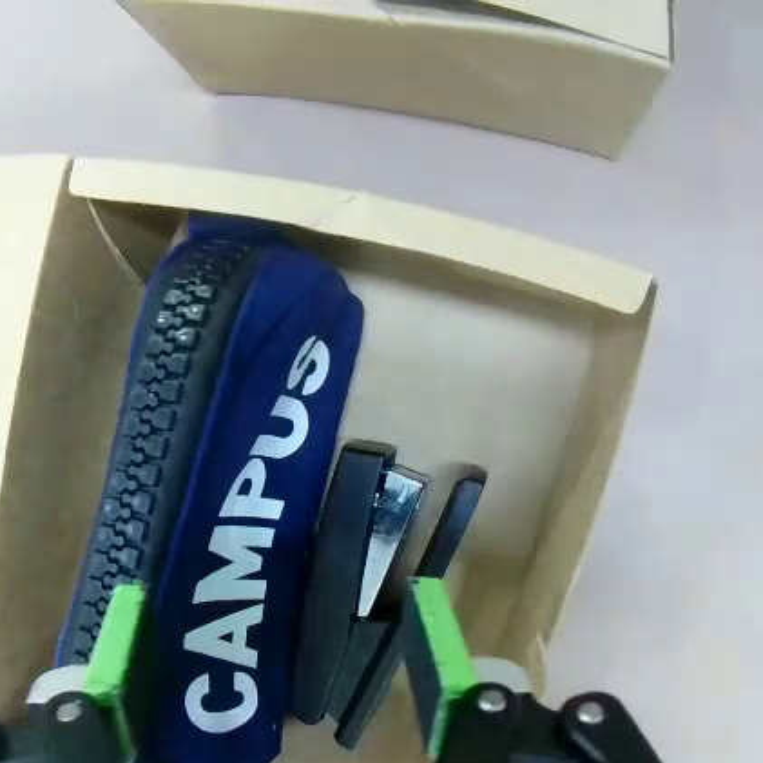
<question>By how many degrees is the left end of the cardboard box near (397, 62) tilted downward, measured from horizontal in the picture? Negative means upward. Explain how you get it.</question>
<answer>Ends: left (125, 54); right (666, 114)
Result: -6</answer>
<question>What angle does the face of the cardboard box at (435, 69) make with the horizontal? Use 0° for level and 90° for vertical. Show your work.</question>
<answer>Normal (right, down, forward): [-0.22, 0.97, 0.04]
Up: [-0.11, -0.01, -0.99]
Result: 88 degrees</answer>
